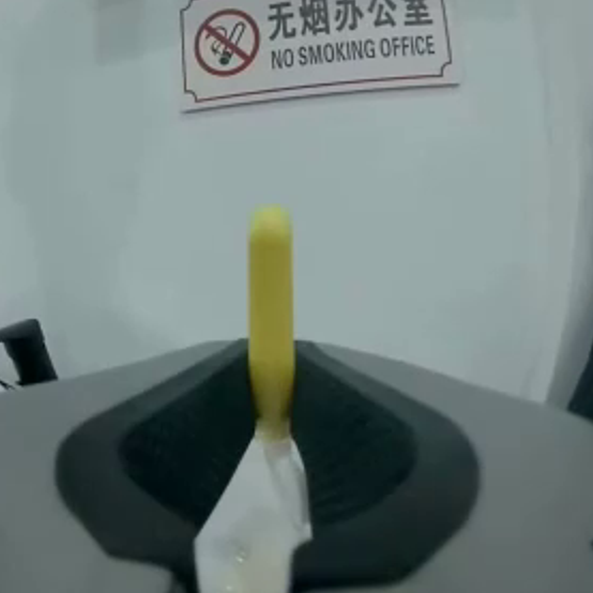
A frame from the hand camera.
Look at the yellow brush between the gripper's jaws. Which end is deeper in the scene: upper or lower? the lower end
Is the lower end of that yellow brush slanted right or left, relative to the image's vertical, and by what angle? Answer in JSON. {"direction": "none", "degrees": 0}
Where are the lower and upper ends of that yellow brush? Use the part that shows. (272, 438) and (271, 208)
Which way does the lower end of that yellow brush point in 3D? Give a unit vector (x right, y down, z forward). [-0.01, 0.93, 0.36]
